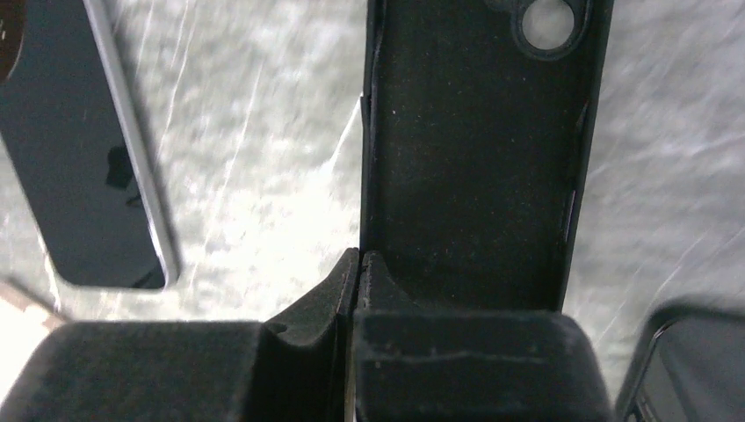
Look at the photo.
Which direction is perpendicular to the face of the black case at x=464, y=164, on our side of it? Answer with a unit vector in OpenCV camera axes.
(-0.19, 0.28, -0.94)
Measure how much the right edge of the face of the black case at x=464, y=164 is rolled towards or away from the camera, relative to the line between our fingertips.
9 degrees towards.
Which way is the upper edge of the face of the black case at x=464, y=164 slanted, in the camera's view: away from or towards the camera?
Towards.
